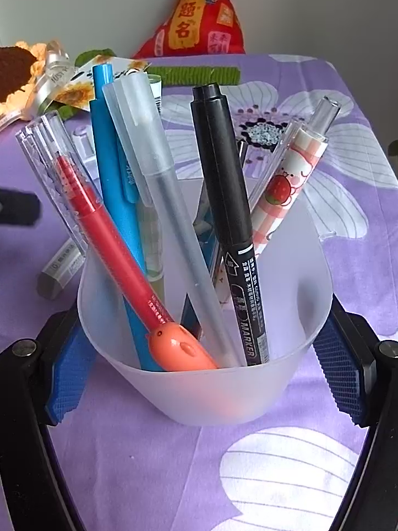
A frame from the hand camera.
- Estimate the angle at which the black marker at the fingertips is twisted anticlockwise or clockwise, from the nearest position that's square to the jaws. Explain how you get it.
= Ends: lower (257, 364); upper (205, 85)
Axis, upper to lower (right, down, forward): [0.20, 0.87, 0.45]
Fingers: [0.02, -0.45, 0.89]
Result: anticlockwise by 11°
